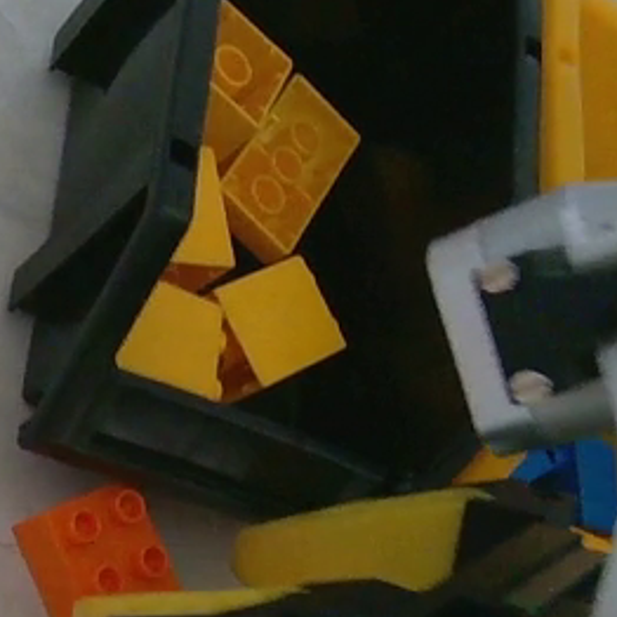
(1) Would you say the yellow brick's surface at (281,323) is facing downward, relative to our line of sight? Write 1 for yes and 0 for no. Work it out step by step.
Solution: Normal (right, down, forward): (0.68, -0.35, -0.64)
Result: 0
